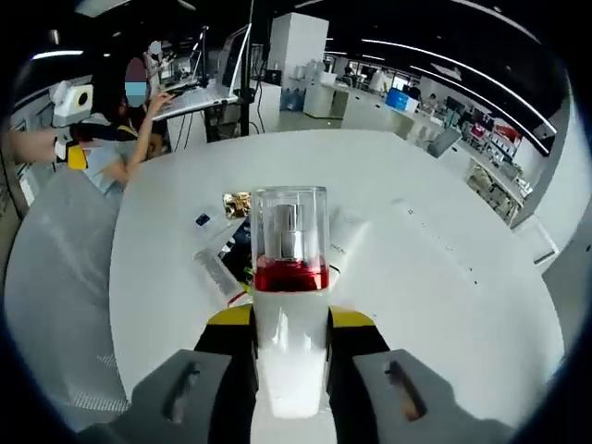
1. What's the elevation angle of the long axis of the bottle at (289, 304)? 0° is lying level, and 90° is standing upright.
41°
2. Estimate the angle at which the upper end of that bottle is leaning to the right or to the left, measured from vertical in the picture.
Left by 5°
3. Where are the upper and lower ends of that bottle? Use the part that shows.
(281, 187) and (299, 418)
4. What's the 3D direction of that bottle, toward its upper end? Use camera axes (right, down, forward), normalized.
x=-0.07, y=-1.00, z=0.06
